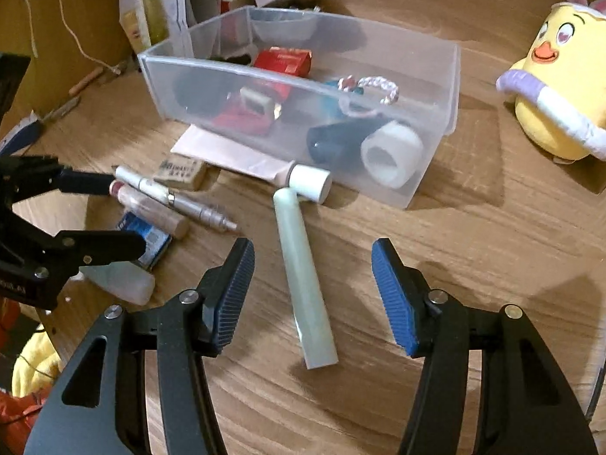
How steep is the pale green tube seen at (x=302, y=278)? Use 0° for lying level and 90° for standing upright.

0 deg

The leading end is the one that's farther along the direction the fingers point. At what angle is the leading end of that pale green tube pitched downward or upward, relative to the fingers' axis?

34 deg upward

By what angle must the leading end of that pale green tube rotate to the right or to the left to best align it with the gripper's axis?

turn it 15 deg to the right

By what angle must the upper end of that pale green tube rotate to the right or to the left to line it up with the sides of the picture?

turn it 13 deg to the right

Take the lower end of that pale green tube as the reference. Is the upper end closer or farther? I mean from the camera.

farther

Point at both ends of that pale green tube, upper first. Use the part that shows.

(x=283, y=188) and (x=323, y=366)

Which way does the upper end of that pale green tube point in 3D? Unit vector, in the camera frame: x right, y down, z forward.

(-0.19, -0.84, 0.51)

